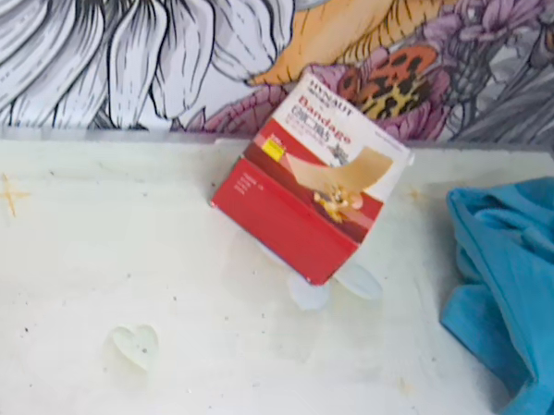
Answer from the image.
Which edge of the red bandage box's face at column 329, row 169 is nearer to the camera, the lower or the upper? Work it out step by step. Normal (right, down, forward): x=0.55, y=-0.62, z=-0.56
Result: lower
